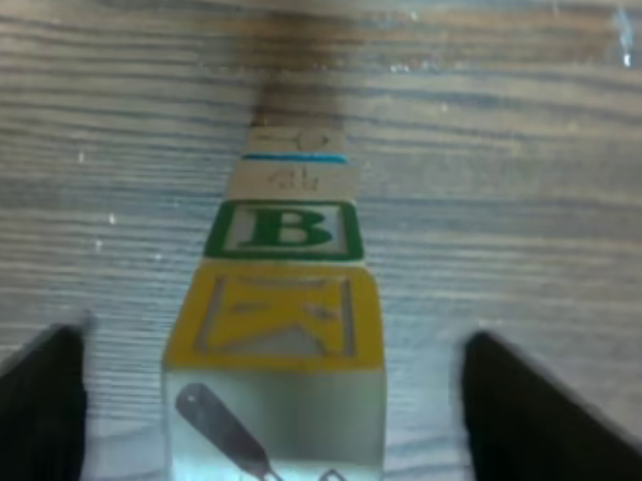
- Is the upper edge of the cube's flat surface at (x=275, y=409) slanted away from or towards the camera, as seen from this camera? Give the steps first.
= Normal (right, down, forward): [-0.01, 0.42, -0.91]
Result: Towards
